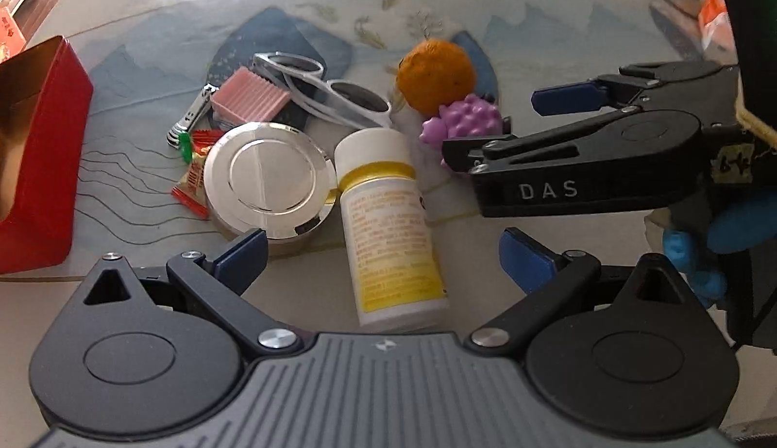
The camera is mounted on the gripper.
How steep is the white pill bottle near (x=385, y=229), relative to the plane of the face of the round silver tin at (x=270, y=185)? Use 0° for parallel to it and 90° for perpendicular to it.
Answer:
2°
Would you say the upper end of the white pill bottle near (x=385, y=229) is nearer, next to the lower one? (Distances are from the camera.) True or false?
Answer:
false
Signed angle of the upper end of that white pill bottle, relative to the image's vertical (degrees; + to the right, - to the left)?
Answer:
-9
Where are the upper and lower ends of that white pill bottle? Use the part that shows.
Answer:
(x=369, y=128) and (x=401, y=330)
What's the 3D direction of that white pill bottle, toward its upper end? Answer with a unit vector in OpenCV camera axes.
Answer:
x=-0.15, y=-0.92, z=0.37
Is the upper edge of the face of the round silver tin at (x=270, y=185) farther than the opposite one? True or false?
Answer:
true
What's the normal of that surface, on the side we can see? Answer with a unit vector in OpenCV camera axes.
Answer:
x=0.35, y=-0.37, z=-0.86
